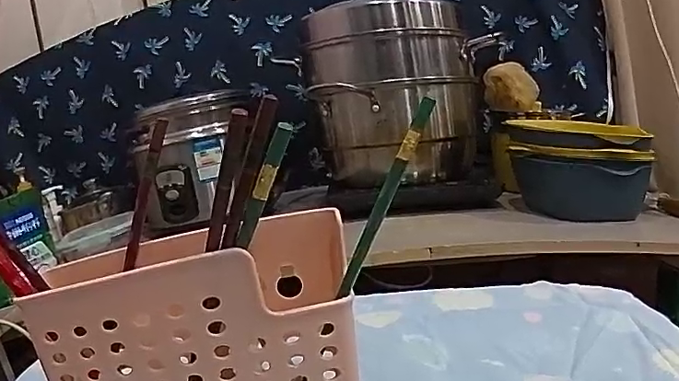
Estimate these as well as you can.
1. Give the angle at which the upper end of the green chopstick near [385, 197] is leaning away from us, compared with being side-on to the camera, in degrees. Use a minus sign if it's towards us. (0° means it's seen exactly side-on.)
1
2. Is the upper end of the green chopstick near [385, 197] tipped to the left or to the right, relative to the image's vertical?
right
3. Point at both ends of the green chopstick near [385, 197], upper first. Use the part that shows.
[431, 97] and [340, 299]
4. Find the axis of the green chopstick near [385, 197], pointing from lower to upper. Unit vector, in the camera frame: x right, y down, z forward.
(0.38, -0.93, -0.01)
